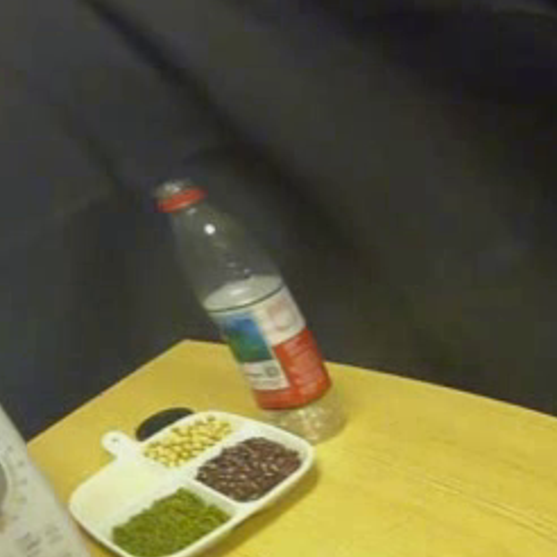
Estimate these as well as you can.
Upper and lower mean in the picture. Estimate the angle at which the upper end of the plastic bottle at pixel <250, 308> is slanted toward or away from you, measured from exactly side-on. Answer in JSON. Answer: {"direction": "toward", "degrees": 9}
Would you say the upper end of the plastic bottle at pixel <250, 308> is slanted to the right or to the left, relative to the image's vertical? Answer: Left.
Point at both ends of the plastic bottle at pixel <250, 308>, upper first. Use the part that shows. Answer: <167, 182> and <317, 442>
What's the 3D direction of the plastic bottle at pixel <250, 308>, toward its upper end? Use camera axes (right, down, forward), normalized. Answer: (-0.40, -0.91, -0.13)
